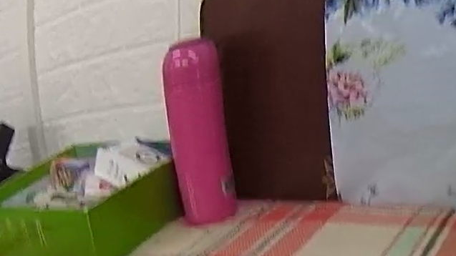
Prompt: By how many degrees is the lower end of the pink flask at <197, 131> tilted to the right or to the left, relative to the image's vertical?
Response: right by 8 degrees

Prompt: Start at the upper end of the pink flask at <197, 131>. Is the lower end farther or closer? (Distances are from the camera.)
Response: farther

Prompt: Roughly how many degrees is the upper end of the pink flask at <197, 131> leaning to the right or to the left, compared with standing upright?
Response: left by 1 degree

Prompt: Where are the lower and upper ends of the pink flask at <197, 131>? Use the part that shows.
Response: <214, 223> and <188, 38>

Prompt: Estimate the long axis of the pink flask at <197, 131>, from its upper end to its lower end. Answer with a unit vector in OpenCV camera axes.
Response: (0.17, 0.96, 0.21)

